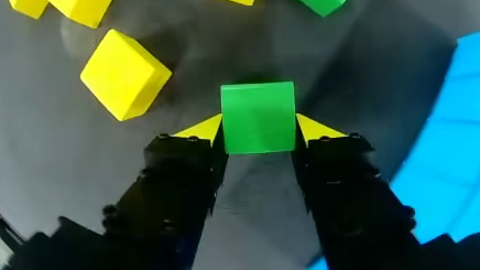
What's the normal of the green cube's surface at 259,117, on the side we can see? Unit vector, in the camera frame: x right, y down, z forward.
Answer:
x=-0.04, y=0.29, z=-0.95
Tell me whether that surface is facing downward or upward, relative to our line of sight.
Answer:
down
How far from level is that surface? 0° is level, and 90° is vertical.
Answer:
4°
